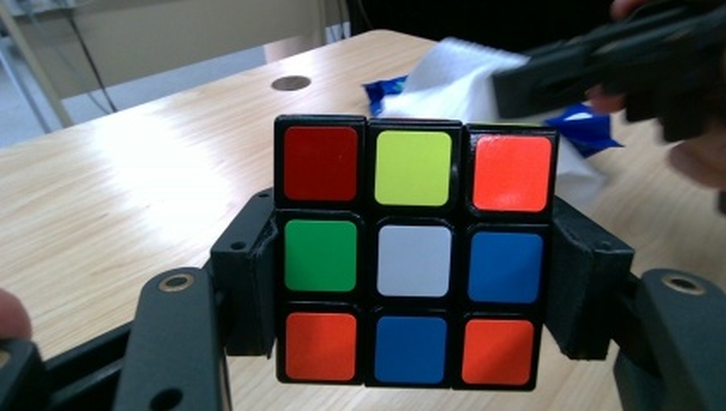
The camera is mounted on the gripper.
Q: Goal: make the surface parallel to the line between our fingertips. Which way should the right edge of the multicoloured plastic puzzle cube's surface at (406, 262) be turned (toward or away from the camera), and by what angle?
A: turn it 2° away from the camera
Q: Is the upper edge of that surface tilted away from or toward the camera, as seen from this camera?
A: toward
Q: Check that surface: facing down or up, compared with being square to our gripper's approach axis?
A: up
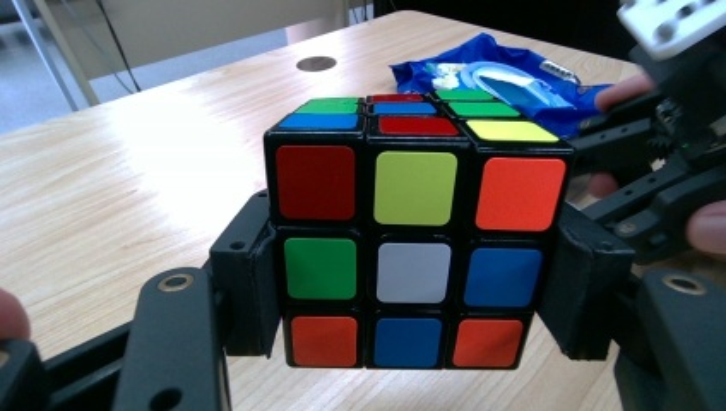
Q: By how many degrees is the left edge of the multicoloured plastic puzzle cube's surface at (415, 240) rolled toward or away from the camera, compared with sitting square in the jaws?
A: 2° away
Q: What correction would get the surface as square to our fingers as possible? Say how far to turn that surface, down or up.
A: turn it 4° up
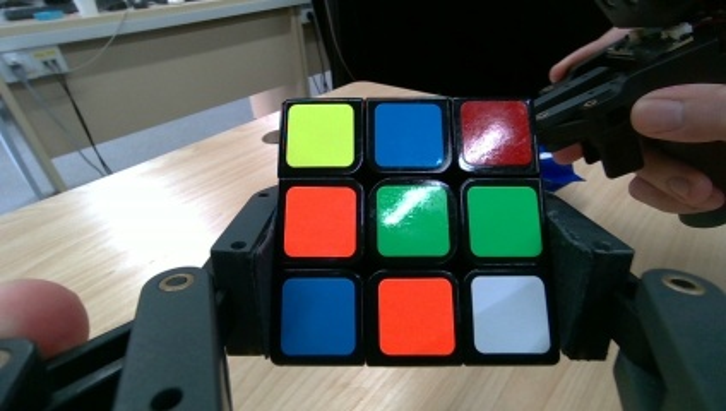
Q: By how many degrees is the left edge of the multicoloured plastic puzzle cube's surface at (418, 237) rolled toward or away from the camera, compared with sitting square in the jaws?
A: 1° away
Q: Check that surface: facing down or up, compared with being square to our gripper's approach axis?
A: up
